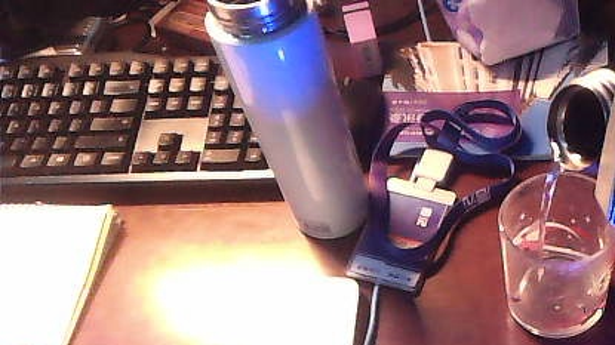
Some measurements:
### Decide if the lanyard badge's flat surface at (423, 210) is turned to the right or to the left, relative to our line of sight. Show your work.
Normal (right, down, forward): (-0.27, -0.67, -0.69)
Result: to the left

